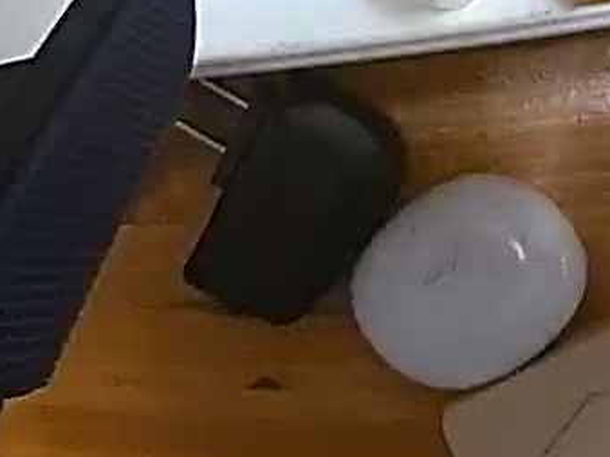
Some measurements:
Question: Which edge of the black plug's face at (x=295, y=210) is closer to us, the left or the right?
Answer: the right edge

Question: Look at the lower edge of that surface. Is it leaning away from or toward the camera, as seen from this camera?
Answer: away from the camera

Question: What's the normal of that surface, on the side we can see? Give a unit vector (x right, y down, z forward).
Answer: x=-0.17, y=0.16, z=-0.97

